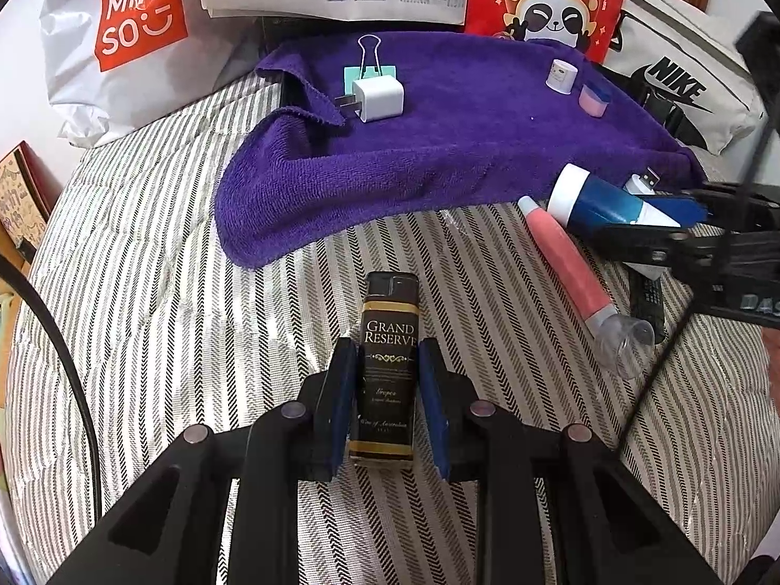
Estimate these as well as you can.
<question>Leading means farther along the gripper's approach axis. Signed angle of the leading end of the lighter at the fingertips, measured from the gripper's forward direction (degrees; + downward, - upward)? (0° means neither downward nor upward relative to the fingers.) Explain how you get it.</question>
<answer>Ends: upper 393,271; lower 382,465
Axis, lower to upper (right, down, forward): (0.05, -0.90, 0.43)
Fingers: (-0.02, -0.34, 0.94)
Result: -44</answer>
